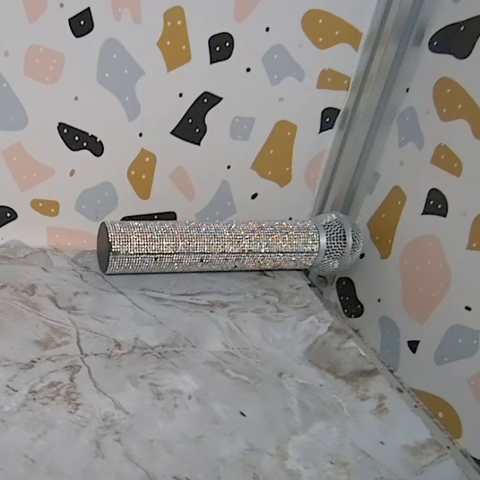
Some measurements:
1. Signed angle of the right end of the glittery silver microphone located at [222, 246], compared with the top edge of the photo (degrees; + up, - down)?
0
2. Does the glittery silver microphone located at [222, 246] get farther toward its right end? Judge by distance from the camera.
yes
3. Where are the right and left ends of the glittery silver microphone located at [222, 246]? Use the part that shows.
[361, 247] and [97, 246]
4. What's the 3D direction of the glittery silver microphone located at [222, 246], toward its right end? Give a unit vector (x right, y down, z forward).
(0.88, 0.03, 0.47)
